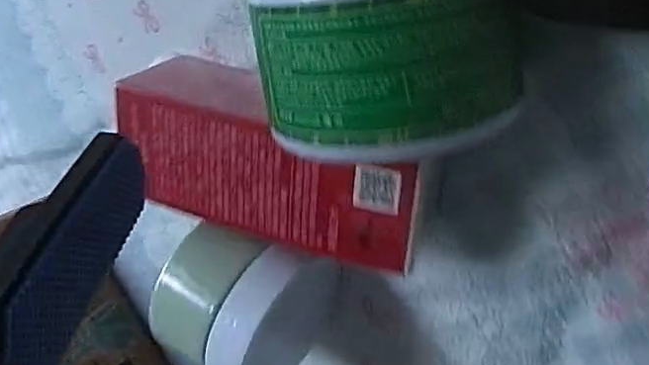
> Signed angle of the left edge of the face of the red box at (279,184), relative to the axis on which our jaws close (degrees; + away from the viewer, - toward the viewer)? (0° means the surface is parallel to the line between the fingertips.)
15
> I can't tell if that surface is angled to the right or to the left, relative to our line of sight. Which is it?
To the left.
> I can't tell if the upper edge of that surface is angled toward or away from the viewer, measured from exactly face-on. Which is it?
Toward the viewer.
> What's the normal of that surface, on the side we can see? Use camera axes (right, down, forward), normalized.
[-0.36, 0.44, -0.82]
